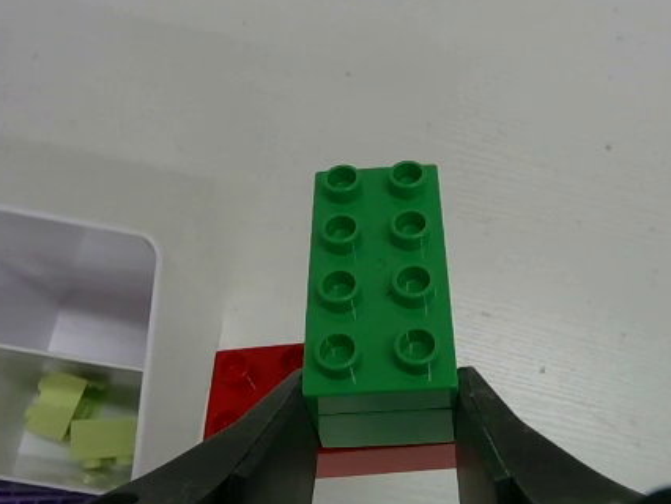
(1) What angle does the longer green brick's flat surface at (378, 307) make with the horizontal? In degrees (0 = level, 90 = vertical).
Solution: 17 deg
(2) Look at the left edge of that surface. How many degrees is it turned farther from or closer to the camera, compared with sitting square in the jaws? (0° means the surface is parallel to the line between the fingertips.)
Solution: farther by 1 deg
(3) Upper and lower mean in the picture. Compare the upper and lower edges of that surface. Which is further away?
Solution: upper
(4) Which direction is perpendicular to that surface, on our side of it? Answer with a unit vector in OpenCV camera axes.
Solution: (-0.13, -0.54, -0.83)
